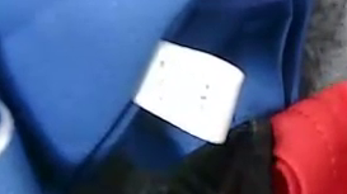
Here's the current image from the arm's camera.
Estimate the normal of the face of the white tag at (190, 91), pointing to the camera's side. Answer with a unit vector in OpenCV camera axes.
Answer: x=-0.38, y=0.38, z=-0.85
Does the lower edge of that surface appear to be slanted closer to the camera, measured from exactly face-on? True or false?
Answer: False
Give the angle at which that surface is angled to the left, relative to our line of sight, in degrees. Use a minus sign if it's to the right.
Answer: 23
